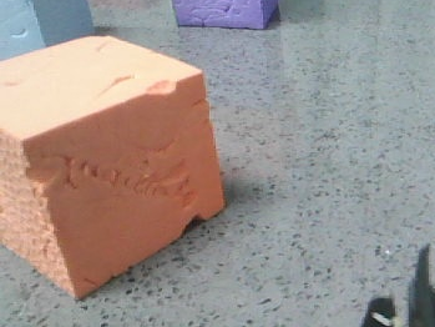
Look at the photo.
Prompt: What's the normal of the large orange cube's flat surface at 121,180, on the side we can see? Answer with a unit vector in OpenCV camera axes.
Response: (0.65, 0.30, -0.70)

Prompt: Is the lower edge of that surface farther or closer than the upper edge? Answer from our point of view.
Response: Farther.

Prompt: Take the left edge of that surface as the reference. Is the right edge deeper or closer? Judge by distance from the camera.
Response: Deeper.

